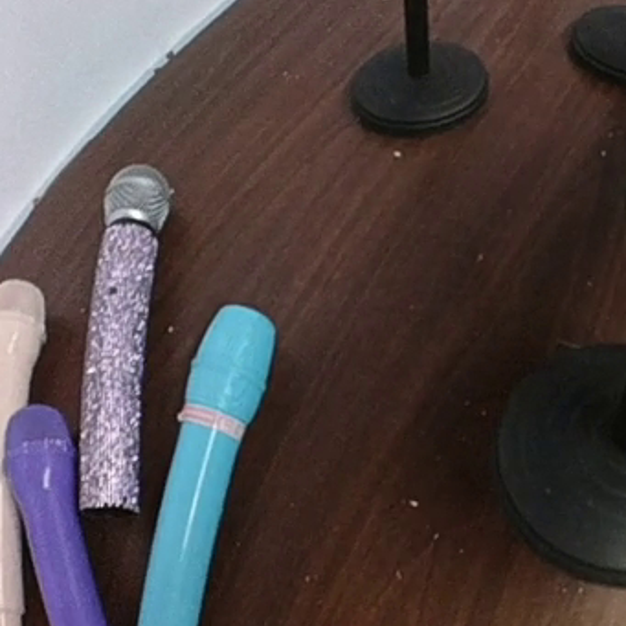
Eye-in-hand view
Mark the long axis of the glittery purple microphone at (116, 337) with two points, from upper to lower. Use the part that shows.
(147, 166) and (107, 510)
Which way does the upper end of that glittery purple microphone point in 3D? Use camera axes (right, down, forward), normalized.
[-0.02, -0.87, 0.49]
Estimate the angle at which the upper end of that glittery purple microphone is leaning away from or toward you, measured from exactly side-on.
away by 28 degrees
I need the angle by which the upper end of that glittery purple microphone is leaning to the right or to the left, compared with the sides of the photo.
right by 7 degrees
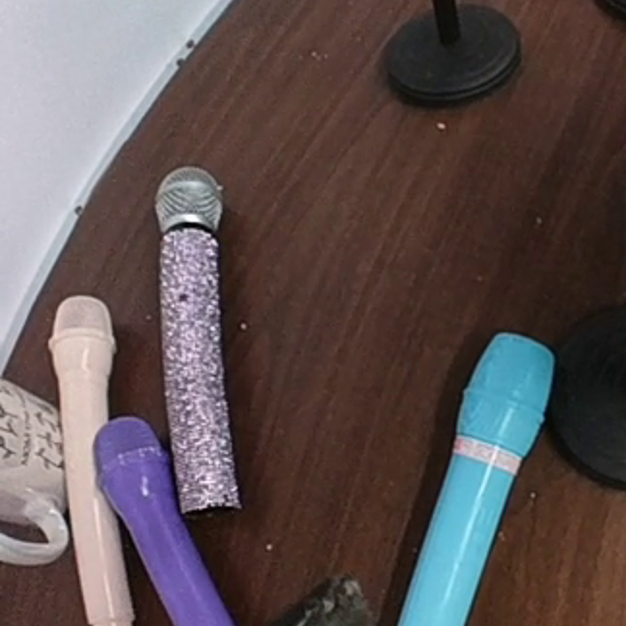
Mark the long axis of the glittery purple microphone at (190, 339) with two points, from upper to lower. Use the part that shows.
(188, 167) and (212, 510)
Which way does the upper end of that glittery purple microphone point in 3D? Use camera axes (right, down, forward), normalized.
[-0.13, -0.89, 0.43]
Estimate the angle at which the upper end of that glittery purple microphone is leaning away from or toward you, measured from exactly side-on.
away by 26 degrees
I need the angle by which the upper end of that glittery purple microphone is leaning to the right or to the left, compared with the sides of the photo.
left by 4 degrees
